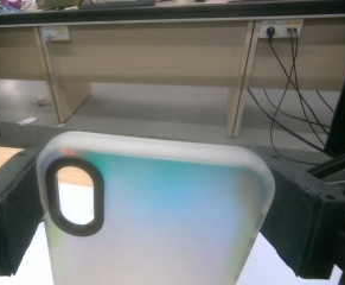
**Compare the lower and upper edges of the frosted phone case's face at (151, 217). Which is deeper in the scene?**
lower

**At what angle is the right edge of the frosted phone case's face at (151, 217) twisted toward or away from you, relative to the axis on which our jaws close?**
toward by 6°

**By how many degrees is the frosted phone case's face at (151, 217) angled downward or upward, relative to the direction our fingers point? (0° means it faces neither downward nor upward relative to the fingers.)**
down by 7°

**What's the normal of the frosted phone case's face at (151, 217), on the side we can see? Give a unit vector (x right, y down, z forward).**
[0.08, 0.41, -0.91]

